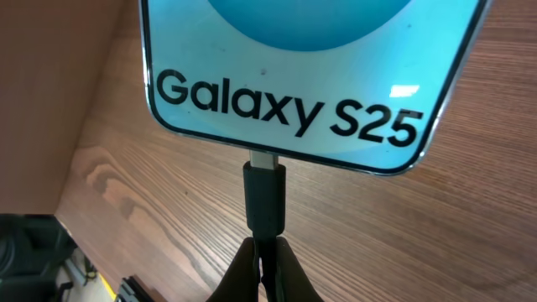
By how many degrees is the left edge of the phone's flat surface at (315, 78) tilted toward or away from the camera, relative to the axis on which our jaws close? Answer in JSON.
{"direction": "away", "degrees": 12}
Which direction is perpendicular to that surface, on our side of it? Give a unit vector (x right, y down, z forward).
(-0.21, 0.36, -0.91)
